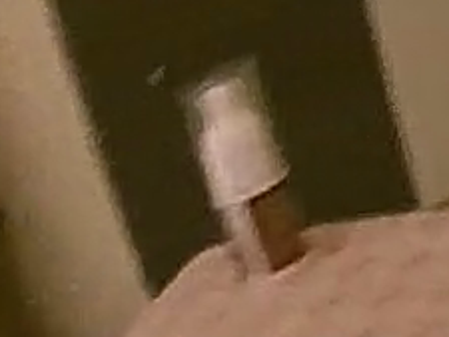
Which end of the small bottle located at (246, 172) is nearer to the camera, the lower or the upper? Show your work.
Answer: Ends: upper (215, 73); lower (279, 271)
Axis, lower to upper (right, down, forward): [-0.34, -0.93, -0.13]
Result: The upper end
